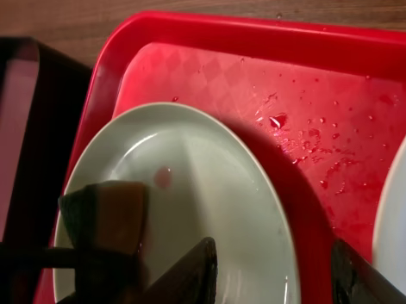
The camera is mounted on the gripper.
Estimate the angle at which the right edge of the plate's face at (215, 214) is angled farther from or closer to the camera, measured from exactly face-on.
closer to the camera by 39 degrees
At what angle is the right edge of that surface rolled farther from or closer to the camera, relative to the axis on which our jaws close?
closer to the camera by 27 degrees
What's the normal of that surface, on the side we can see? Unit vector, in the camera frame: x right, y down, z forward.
(-0.67, -0.06, -0.74)
